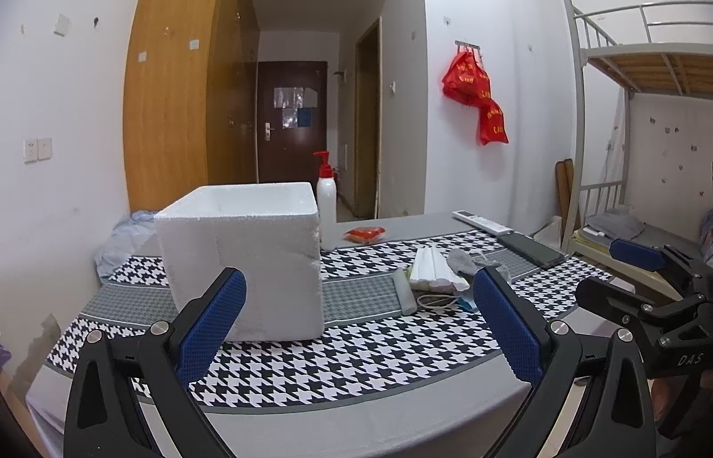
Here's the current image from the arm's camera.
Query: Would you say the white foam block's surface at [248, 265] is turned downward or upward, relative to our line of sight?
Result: down
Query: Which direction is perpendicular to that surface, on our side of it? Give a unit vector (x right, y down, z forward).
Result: x=0.23, y=0.33, z=-0.92
